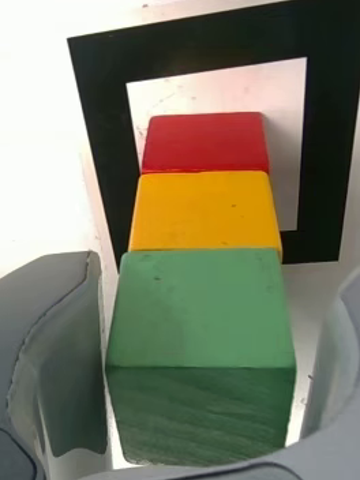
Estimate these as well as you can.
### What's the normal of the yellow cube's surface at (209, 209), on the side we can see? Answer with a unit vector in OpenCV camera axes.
(-0.02, -0.83, -0.55)

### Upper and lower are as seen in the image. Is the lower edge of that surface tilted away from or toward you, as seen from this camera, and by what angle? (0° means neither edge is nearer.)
toward me by 60°

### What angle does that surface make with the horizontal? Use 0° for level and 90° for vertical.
87°

